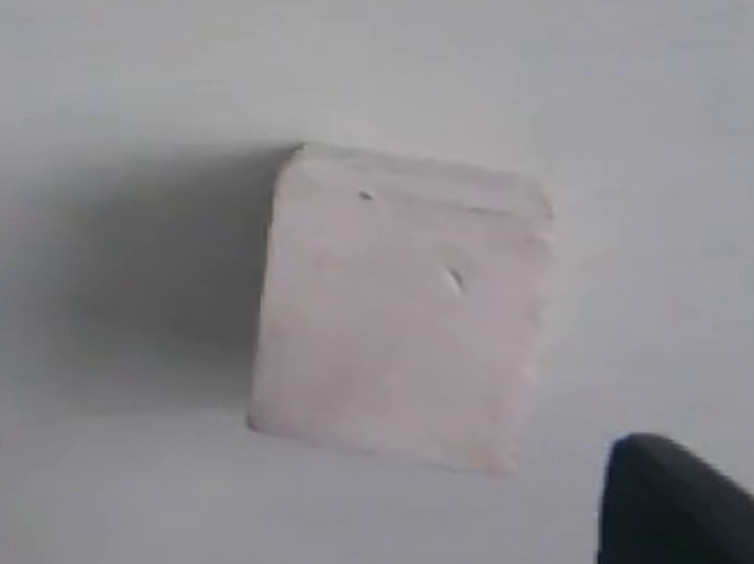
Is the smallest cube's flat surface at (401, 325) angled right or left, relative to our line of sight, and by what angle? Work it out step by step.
Normal (right, down, forward): x=-0.07, y=0.22, z=-0.97
Result: 3 degrees left

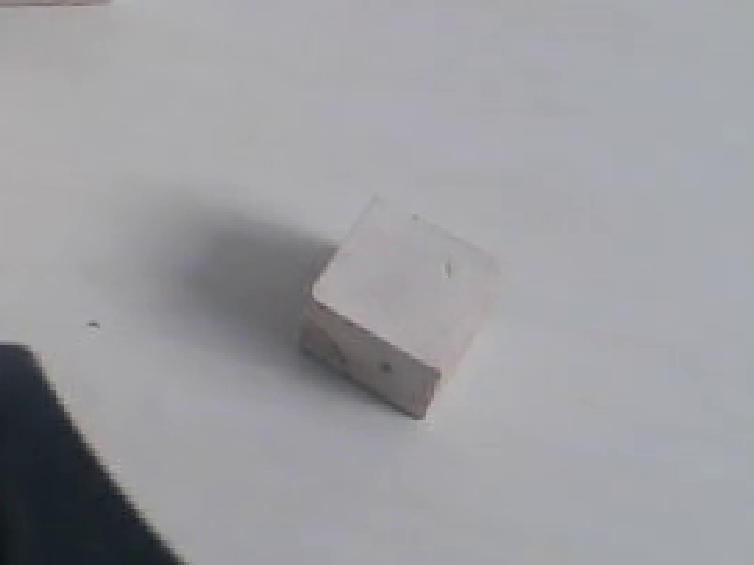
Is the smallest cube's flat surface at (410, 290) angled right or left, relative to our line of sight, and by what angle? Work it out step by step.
Normal (right, down, forward): x=0.10, y=-0.41, z=-0.91
Result: 8 degrees right

